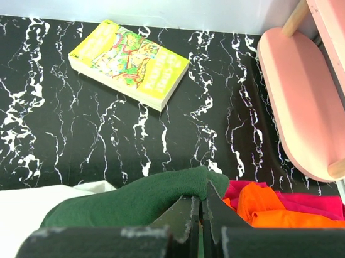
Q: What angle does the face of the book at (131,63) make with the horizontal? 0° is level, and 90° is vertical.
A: 2°
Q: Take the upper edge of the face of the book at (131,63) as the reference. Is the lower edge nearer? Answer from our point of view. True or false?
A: True
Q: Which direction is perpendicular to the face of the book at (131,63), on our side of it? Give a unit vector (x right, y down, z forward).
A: (0.10, -0.48, -0.87)
